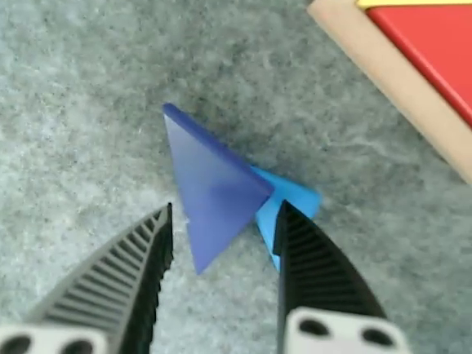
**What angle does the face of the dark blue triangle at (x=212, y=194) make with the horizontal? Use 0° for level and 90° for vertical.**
4 degrees

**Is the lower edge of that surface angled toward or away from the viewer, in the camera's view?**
away

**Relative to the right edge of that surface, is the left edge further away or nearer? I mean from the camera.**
further away

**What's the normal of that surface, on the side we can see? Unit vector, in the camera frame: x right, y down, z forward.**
[-0.09, 0.30, -0.95]

